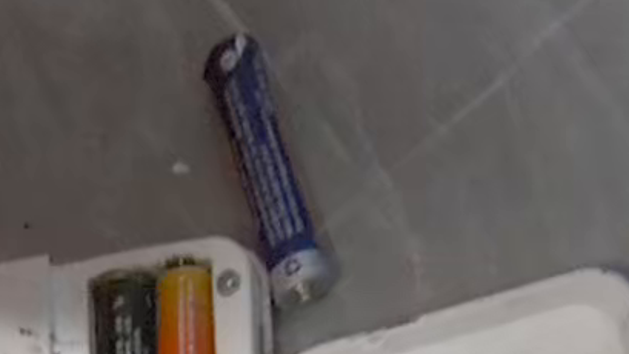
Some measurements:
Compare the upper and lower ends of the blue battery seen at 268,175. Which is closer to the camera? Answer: lower
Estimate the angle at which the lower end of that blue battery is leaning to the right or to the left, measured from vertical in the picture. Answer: right by 18 degrees
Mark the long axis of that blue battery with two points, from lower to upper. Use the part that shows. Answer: 310,301 and 223,39
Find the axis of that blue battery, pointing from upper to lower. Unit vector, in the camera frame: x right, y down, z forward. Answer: (0.36, 0.83, -0.43)
